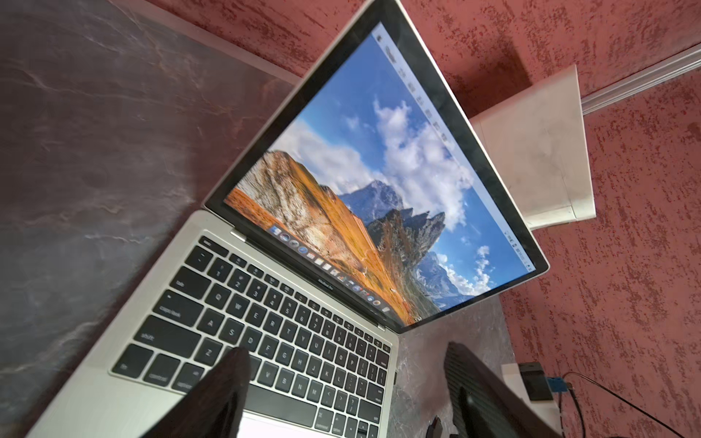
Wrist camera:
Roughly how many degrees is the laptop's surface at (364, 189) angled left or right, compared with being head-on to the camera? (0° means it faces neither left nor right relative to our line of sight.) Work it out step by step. Normal (right, down, forward): x=0.01, y=0.64, z=-0.77
Result: Right by 4°
